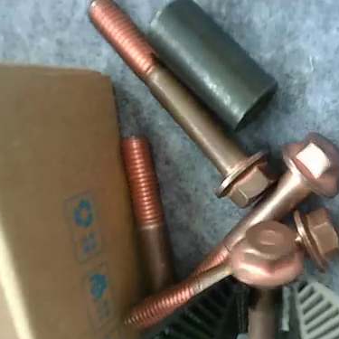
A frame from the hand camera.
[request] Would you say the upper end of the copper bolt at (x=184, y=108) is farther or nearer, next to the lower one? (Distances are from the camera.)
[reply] farther
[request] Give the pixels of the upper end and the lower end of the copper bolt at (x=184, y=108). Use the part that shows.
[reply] (x=91, y=3) and (x=261, y=195)
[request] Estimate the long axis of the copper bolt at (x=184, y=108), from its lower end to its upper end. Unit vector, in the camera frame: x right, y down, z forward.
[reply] x=-0.62, y=-0.73, z=0.29
